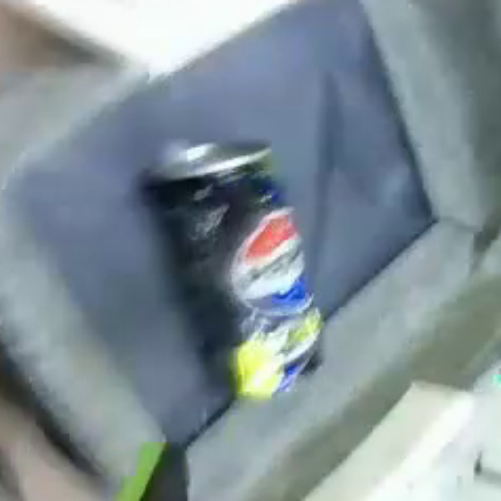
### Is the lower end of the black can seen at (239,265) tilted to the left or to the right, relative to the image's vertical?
To the right.

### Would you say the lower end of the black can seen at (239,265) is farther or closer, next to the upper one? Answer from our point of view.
Farther.

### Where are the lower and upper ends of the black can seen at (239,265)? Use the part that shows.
(283,390) and (197,139)

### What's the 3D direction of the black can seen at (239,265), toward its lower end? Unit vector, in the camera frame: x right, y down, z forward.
[0.31, 0.91, 0.28]

